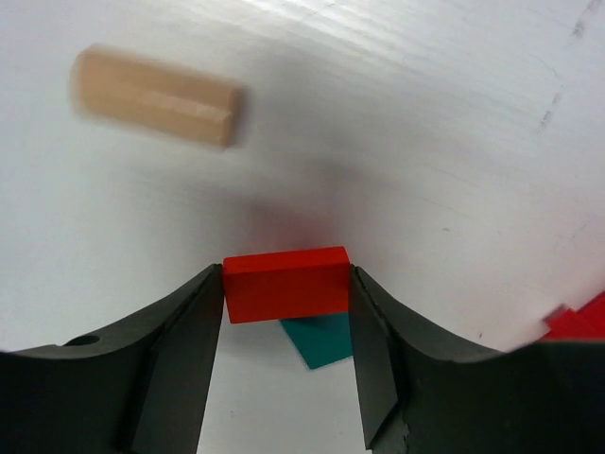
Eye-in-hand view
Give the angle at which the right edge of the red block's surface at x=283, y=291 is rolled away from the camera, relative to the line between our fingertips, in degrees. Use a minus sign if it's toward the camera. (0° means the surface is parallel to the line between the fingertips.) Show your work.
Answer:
Normal (right, down, forward): x=0.08, y=0.43, z=-0.90
Line between the fingertips: x=1.00, y=0.01, z=0.00
Result: 5
